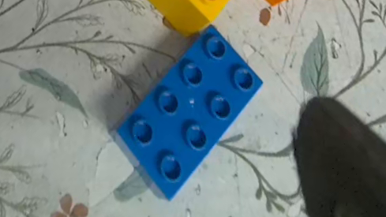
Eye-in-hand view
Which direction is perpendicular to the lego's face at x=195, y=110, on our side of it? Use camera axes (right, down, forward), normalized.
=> [0.26, -0.08, -0.96]
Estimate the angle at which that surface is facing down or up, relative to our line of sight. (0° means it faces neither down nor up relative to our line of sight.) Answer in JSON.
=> {"direction": "up", "degrees": 5}
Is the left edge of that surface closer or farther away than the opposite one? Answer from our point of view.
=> closer
